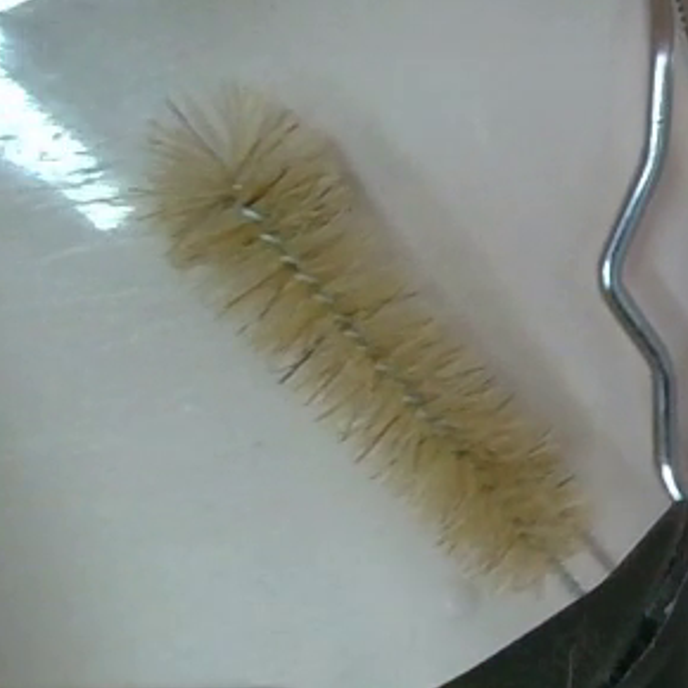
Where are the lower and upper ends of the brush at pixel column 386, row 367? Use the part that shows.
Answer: column 579, row 592 and column 165, row 108
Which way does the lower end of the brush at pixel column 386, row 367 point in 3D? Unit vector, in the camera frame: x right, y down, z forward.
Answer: (0.61, 0.79, 0.08)
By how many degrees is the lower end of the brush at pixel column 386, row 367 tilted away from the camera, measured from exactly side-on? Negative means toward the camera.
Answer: 7
